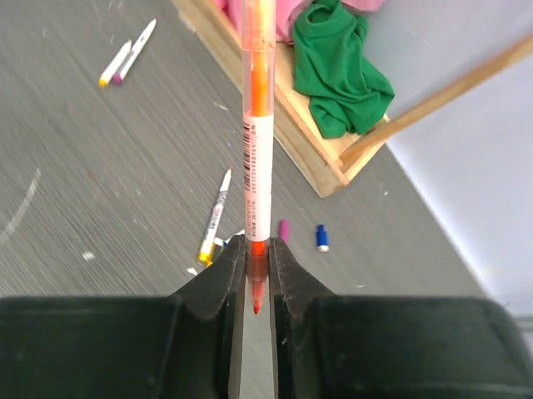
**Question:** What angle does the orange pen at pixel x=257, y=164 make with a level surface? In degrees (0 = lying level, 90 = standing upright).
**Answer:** 42 deg

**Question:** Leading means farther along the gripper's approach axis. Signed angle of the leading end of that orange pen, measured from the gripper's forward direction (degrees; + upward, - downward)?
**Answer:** 69

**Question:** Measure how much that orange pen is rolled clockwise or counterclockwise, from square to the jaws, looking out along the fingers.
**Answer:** 1 deg CW

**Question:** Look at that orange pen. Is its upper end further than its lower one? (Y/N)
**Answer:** N

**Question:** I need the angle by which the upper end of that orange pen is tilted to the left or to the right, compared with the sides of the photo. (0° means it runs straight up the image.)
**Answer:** 0 deg

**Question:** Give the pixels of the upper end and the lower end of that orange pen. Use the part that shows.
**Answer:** x=258, y=0 and x=256, y=313

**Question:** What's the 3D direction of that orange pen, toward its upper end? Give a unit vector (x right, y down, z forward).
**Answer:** x=0.02, y=-0.88, z=-0.47

